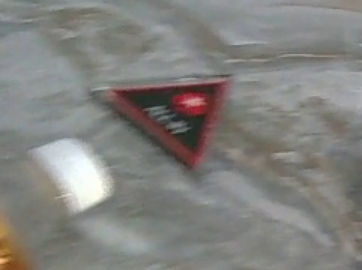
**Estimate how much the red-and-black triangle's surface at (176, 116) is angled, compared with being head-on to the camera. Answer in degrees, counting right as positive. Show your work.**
Normal (right, down, forward): x=0.11, y=-0.56, z=-0.82
Result: 7

